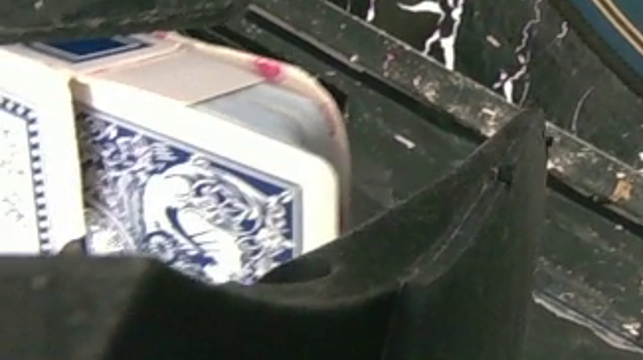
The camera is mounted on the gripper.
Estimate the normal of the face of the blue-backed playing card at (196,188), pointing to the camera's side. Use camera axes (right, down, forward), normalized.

x=-0.54, y=0.49, z=-0.69

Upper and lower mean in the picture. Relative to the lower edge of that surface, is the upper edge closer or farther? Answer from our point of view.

closer

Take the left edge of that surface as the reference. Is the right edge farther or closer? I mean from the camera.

closer

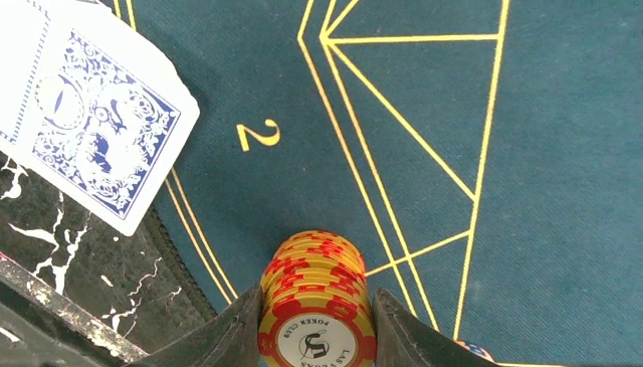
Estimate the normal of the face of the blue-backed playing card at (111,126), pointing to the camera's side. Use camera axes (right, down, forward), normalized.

x=-0.16, y=0.31, z=-0.94

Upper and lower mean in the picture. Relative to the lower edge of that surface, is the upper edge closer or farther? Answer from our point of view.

closer

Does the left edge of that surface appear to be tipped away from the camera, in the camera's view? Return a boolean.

true

